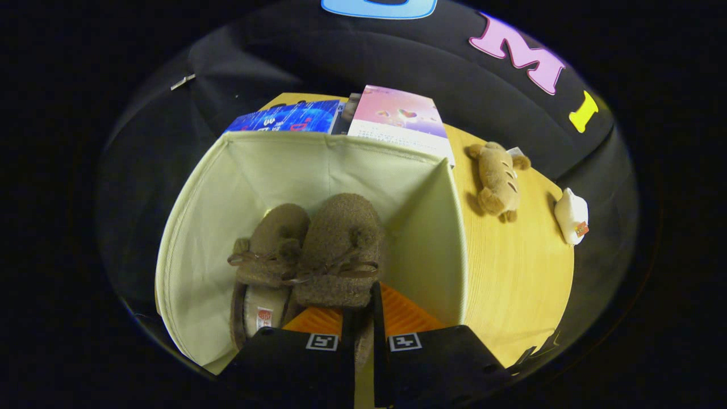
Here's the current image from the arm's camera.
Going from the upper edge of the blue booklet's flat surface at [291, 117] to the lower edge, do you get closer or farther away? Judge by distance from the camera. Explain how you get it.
Normal (right, down, forward): (-0.01, -0.43, -0.90)
Result: Closer.

